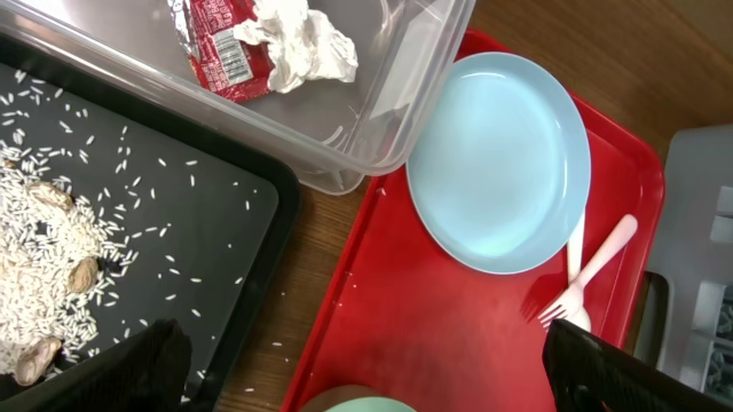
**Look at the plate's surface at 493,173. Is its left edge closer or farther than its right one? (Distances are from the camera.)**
Closer.

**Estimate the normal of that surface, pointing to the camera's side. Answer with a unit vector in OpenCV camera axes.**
[0.31, 0.00, -0.95]

